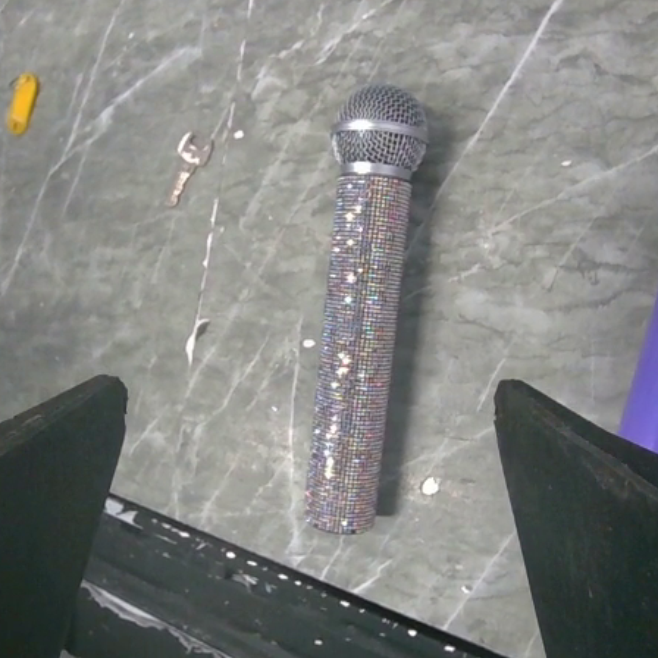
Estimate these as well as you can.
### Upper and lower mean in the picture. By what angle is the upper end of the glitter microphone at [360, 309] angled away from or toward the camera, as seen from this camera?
Toward by 4°

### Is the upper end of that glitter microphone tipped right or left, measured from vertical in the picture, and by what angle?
Right by 5°

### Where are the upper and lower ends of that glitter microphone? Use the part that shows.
[380, 85] and [339, 533]

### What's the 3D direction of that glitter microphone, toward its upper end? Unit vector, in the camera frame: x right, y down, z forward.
(0.09, -0.99, -0.10)

